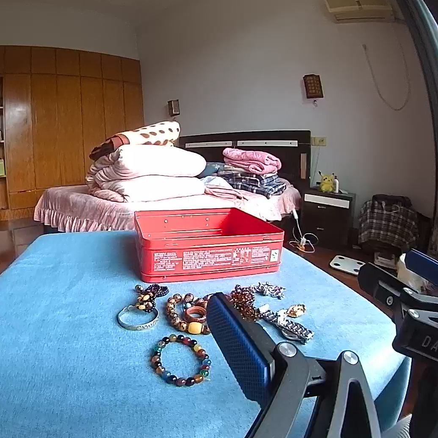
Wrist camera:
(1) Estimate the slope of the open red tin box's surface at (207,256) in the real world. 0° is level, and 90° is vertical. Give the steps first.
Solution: Normal (right, down, forward): [0.37, 0.21, -0.91]
Up: [0.06, -0.97, -0.23]
Result: 89 degrees
